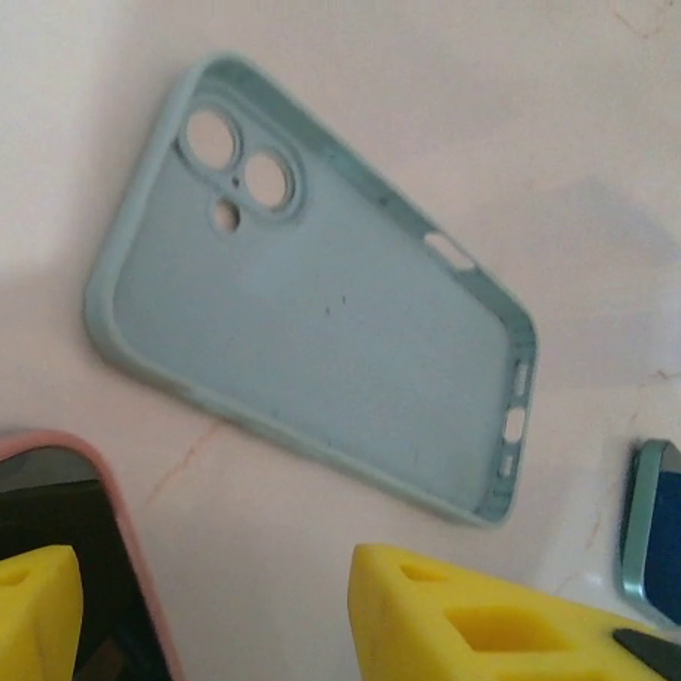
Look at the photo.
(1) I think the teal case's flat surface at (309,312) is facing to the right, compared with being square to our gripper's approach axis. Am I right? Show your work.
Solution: Normal (right, down, forward): [0.74, -0.08, -0.67]
Fingers: [-0.20, -0.41, 0.89]
Result: yes
